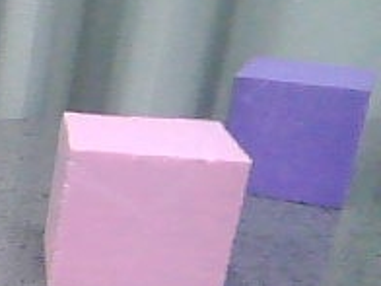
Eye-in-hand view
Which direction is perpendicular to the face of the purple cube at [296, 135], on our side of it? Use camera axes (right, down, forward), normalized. x=-0.17, y=0.22, z=-0.96
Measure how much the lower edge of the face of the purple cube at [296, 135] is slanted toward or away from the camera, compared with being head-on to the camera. 13 deg away
